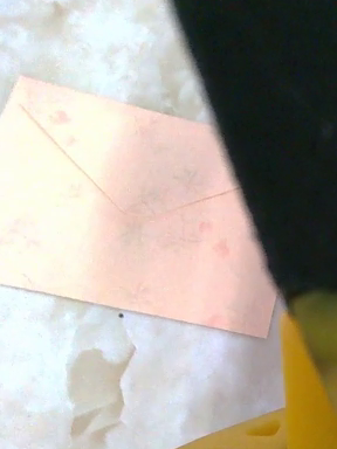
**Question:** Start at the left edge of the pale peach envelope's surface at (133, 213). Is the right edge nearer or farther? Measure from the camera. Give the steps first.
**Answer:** Normal (right, down, forward): (-0.19, -0.35, -0.92)
Result: Nearer.

